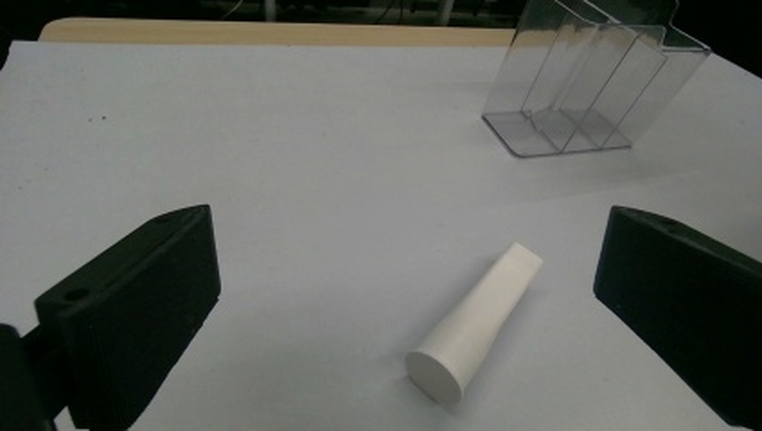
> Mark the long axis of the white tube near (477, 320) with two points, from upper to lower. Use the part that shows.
(528, 249) and (423, 391)
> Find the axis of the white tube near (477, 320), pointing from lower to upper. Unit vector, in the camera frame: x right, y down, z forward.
x=0.62, y=-0.46, z=0.63
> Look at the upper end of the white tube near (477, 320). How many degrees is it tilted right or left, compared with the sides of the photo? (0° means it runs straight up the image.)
Right by 36°
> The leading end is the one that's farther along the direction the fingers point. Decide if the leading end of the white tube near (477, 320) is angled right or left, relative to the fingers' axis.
Right
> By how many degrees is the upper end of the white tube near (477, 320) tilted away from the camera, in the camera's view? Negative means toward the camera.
41
